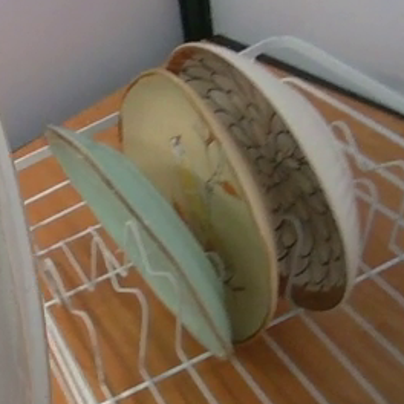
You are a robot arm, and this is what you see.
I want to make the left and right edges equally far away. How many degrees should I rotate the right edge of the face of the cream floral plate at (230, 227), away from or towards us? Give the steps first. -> Normal (right, down, forward): (-0.90, 0.23, -0.38)
Result: turn it 65 degrees away from us
